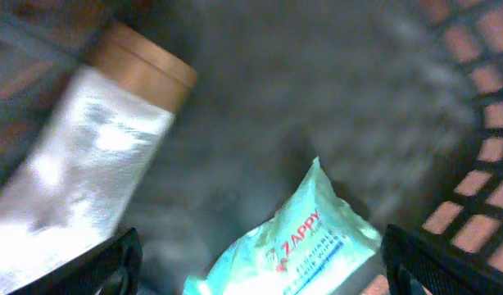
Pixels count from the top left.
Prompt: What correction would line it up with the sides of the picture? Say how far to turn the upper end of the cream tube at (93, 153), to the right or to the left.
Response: turn it 30 degrees to the left

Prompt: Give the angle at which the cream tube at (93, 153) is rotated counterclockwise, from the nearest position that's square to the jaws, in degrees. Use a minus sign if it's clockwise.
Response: -34

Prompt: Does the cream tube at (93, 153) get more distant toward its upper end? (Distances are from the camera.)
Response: no

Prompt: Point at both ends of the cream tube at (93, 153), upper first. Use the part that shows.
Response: (156, 44) and (12, 294)

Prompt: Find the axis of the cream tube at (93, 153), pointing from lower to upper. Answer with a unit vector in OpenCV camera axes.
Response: [0.53, -0.84, -0.11]

